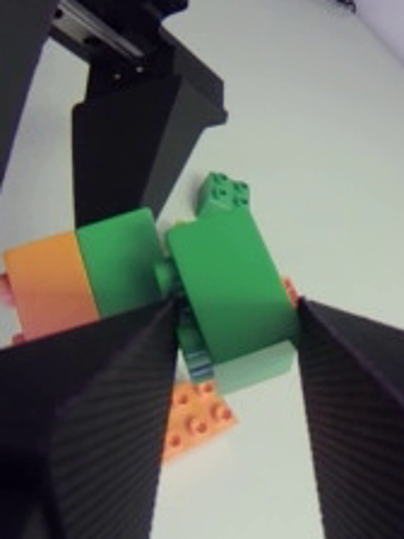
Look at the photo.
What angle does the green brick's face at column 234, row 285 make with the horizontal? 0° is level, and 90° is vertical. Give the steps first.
Normal (right, down, forward): [-0.02, -0.33, -0.94]
Up: [0.42, -0.58, -0.70]
Result: 33 deg
